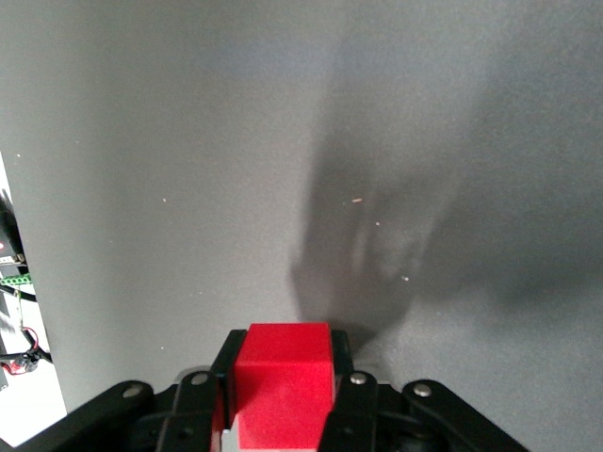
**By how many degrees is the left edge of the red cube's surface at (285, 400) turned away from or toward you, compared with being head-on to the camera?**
away by 4°

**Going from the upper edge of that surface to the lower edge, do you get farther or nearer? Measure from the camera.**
farther

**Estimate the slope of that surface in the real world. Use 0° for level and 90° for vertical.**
30°

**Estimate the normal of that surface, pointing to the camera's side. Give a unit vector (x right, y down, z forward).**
x=-0.03, y=0.10, z=-0.99

